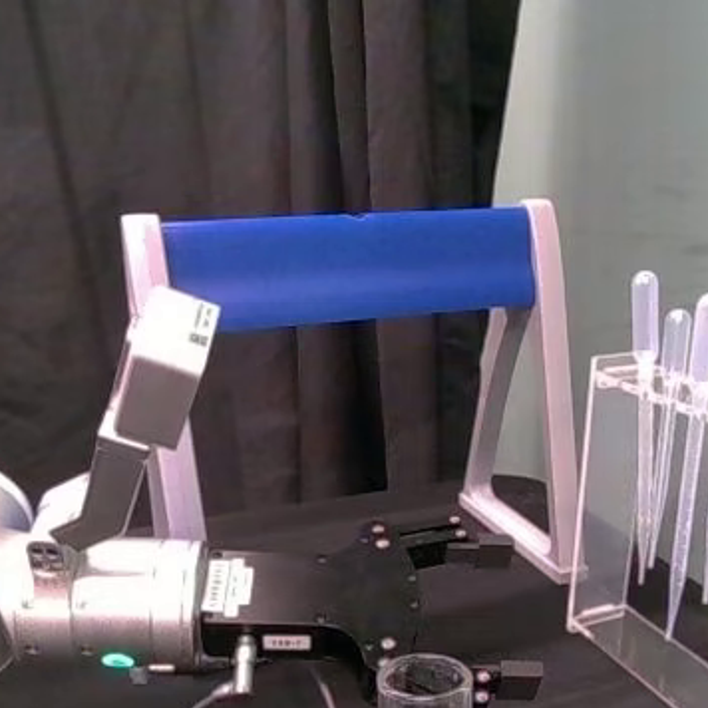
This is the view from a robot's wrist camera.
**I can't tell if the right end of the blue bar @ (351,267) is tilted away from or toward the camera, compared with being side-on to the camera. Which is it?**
Away.

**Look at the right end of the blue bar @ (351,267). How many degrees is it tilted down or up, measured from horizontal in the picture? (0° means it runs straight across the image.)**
3 degrees up.

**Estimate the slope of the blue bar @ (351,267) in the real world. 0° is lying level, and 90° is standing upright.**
1 degree.

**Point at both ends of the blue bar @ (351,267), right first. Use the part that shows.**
(535,257) and (166,278)

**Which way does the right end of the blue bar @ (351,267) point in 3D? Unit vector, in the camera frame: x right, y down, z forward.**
(0.92, -0.10, 0.37)

